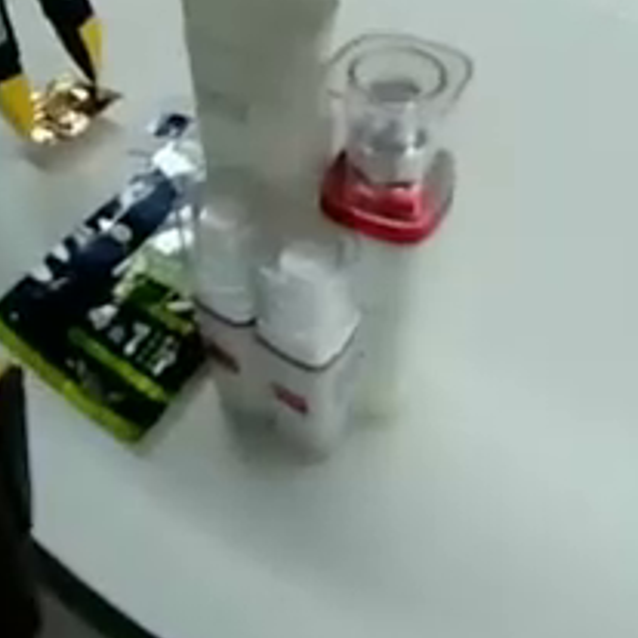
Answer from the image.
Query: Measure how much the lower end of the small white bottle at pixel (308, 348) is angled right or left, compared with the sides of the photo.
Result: Right by 4°
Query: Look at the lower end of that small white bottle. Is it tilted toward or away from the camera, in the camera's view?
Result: Away
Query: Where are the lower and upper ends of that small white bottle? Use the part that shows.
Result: (317, 454) and (302, 241)
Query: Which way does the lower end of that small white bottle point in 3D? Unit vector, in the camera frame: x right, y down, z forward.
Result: [0.02, 0.66, 0.75]
